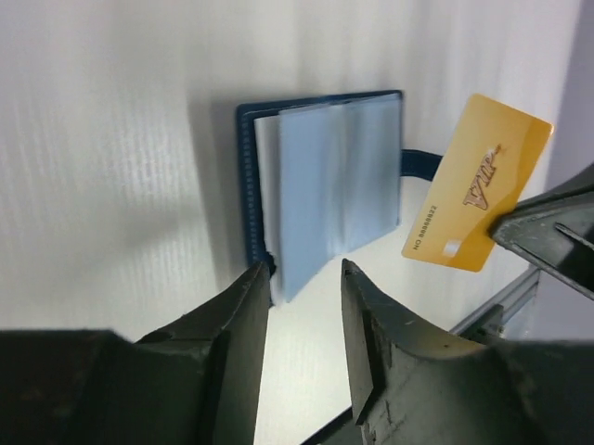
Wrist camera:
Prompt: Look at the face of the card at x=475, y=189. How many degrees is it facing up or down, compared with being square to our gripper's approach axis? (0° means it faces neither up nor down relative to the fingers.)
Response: 30° up

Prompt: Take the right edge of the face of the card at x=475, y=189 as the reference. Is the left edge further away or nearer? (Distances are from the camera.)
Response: nearer

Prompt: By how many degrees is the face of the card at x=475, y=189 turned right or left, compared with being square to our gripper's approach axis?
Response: 7° right

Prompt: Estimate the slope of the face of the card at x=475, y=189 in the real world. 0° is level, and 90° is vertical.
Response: 38°

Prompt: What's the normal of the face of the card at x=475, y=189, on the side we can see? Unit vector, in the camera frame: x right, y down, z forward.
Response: (0.08, 0.33, -0.94)

